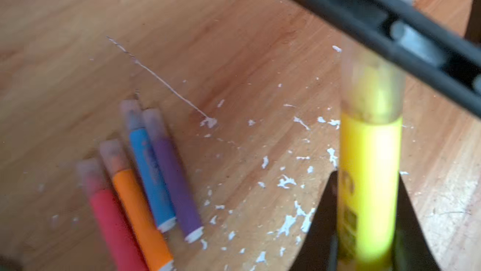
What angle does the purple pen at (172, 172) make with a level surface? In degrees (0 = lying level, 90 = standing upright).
1 deg
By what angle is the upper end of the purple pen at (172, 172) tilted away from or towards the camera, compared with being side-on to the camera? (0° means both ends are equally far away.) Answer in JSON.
{"direction": "away", "degrees": 18}
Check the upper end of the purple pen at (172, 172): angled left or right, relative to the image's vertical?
left
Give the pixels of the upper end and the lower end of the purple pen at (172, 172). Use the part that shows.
(148, 108) and (197, 240)
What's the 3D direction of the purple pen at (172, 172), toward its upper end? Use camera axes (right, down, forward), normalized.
(-0.46, -0.84, 0.29)
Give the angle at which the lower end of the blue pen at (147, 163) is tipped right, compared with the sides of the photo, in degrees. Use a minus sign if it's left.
17
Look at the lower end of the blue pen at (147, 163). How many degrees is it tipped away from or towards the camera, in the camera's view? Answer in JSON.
{"direction": "towards", "degrees": 21}
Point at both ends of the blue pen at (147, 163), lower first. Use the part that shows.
(168, 230) and (127, 99)
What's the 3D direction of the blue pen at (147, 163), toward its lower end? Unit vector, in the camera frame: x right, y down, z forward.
(0.44, 0.84, -0.30)
